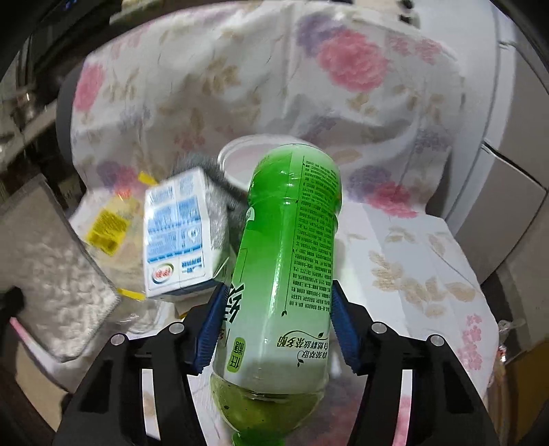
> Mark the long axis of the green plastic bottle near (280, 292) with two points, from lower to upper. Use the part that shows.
(254, 441) and (302, 139)
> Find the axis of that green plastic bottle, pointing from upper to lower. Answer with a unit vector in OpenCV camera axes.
x=-0.16, y=0.87, z=-0.47
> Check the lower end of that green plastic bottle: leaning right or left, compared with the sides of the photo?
Left.
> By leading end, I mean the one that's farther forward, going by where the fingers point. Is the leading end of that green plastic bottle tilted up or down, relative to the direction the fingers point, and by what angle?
49 deg up.
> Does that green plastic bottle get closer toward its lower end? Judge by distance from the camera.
Yes.
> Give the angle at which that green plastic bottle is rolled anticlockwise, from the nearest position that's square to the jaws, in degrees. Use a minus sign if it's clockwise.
-12
